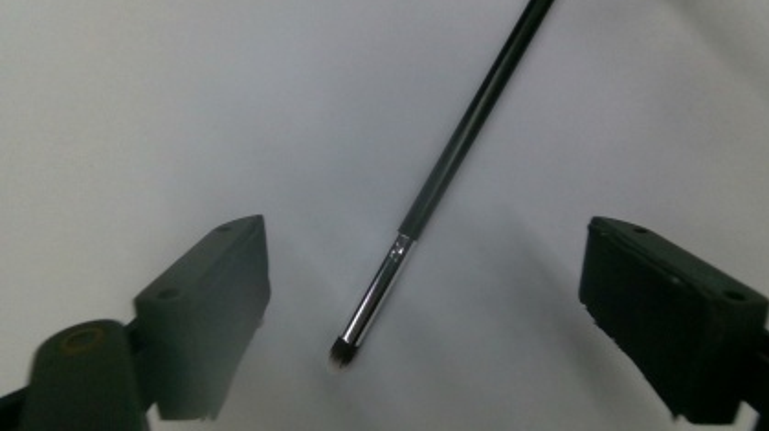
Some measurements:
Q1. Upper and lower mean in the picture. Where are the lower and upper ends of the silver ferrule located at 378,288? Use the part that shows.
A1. 349,343 and 406,236

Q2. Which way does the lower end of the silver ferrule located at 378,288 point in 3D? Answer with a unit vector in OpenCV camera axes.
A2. x=-0.47, y=0.88, z=0.06

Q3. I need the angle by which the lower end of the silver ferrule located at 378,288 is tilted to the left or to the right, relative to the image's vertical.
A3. left by 28 degrees

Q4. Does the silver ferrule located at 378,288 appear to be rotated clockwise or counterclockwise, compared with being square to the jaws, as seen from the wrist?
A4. CW

